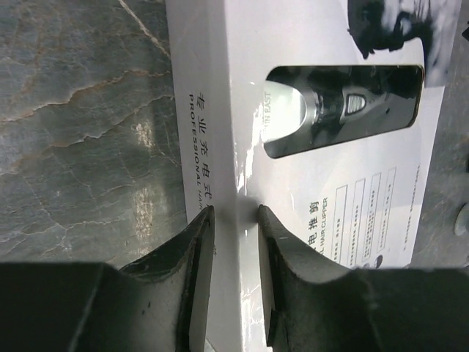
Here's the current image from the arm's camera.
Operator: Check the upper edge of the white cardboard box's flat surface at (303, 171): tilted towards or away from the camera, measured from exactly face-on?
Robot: towards the camera
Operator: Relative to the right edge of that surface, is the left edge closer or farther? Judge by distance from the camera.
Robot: closer
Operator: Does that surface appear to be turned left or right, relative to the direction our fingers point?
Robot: right
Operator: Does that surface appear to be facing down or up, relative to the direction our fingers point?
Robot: up
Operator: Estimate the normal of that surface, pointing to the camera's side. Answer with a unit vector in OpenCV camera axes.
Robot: x=0.55, y=0.25, z=-0.80
